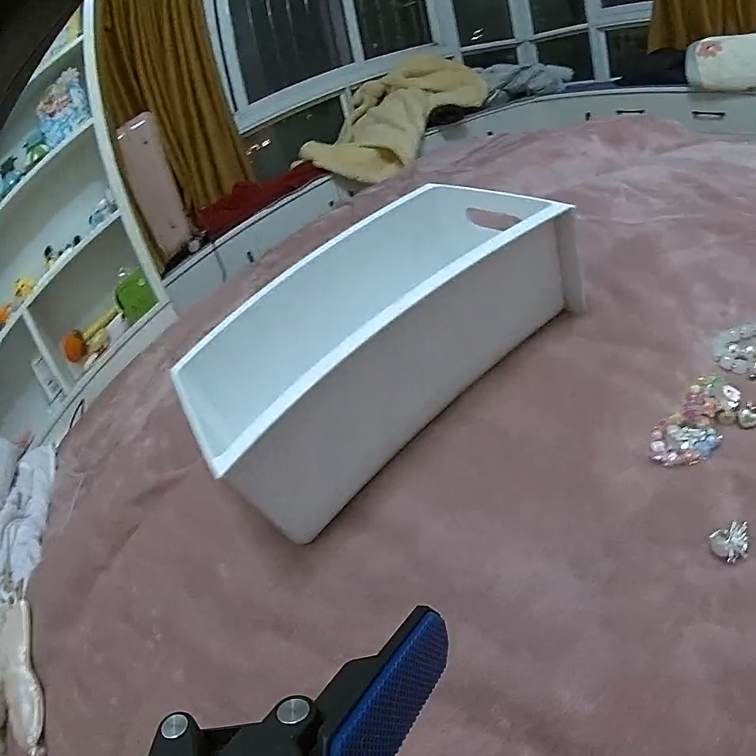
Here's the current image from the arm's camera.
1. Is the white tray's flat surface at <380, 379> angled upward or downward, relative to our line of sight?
Downward.
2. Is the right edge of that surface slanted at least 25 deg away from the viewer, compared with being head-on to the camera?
Yes.
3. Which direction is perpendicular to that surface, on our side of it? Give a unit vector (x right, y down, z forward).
[0.55, 0.40, -0.73]
